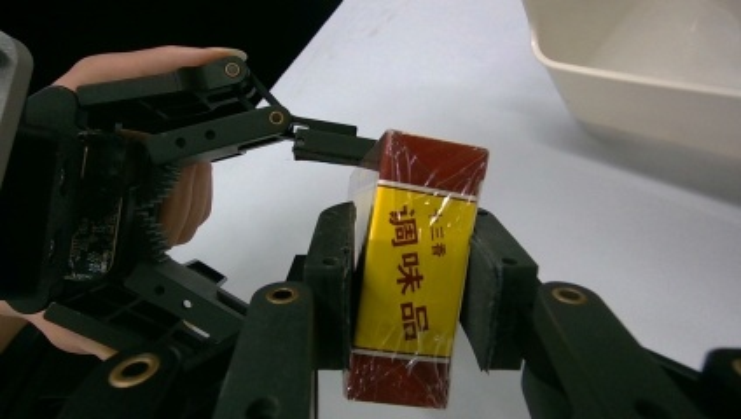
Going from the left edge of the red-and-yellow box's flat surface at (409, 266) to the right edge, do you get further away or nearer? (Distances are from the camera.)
further away
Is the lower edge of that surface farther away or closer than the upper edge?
farther away
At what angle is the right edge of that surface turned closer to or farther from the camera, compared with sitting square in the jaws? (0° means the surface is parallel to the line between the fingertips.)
farther from the camera by 4 degrees
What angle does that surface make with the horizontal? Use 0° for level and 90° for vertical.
54 degrees
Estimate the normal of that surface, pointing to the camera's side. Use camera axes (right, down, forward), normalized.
(0.07, 0.08, -0.99)
